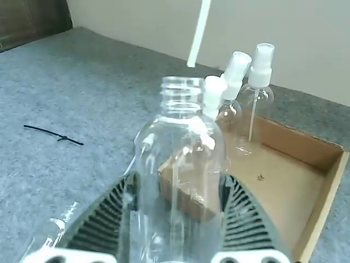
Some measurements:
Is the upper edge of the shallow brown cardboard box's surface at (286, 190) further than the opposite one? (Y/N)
Y
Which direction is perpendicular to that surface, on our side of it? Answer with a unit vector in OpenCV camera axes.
x=-0.03, y=-0.75, z=-0.66
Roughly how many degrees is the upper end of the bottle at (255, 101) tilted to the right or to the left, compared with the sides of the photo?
to the right by 10°
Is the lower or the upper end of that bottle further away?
the lower end
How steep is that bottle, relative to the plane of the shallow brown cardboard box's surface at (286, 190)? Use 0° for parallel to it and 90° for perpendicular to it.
88°
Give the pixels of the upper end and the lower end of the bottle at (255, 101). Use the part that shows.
(265, 43) and (245, 154)
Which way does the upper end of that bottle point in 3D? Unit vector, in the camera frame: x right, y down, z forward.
x=-0.06, y=-0.77, z=-0.64
